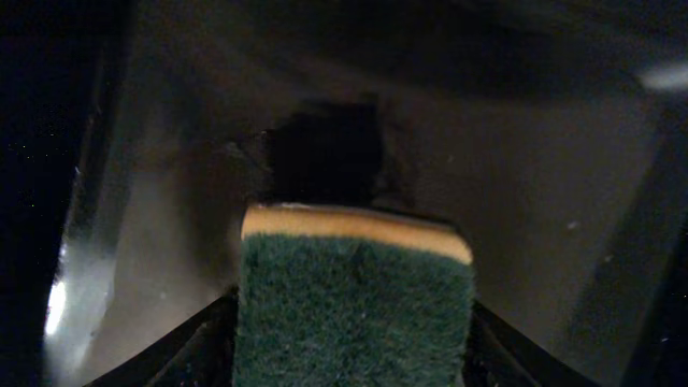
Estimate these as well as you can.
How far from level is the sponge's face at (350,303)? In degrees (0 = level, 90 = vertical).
6 degrees
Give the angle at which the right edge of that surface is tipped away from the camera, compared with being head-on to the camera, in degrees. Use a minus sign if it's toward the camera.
2
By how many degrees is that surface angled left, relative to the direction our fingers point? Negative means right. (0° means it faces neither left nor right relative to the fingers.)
-1
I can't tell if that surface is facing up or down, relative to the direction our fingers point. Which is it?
up
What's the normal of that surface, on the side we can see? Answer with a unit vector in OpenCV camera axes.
(0.01, 0.01, -1.00)
